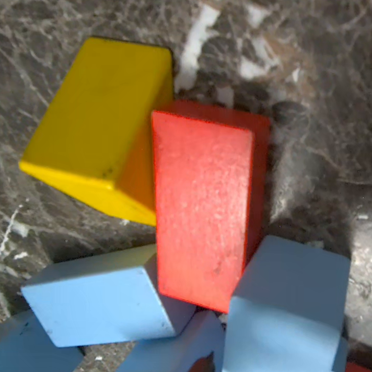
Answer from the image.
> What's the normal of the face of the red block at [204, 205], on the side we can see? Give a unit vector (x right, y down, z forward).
[-0.48, 0.41, -0.78]
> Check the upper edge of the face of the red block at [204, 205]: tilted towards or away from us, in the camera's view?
towards us
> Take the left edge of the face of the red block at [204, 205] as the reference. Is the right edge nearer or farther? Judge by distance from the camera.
nearer
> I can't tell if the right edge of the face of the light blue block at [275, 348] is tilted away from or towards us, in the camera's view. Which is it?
towards us
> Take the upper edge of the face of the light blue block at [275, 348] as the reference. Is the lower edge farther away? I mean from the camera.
yes
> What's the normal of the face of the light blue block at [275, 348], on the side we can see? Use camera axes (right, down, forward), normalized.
[-0.48, 0.39, -0.78]
